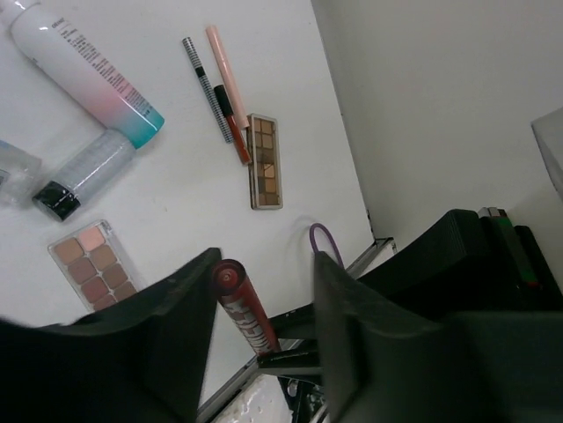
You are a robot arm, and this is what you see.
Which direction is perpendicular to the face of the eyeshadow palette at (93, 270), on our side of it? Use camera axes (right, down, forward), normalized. (0.74, -0.08, -0.67)
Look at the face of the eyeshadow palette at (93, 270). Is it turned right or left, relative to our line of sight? Right.
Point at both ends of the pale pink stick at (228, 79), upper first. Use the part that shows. (210, 26) and (245, 127)
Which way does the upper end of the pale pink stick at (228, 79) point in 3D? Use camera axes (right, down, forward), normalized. (-0.32, -0.92, -0.22)
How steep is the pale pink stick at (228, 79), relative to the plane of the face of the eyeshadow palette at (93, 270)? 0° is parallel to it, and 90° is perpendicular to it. 1 degree.
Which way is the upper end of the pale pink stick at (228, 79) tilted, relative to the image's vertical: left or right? Left.
